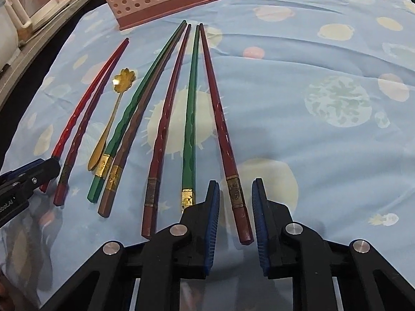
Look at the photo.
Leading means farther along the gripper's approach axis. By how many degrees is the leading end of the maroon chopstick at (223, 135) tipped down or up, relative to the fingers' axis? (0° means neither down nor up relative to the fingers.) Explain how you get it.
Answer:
Ends: upper (201, 24); lower (247, 245)
Axis, lower to upper (right, down, forward): (-0.13, -0.85, 0.50)
Fingers: (0.12, -0.35, 0.93)
Result: 40 degrees up
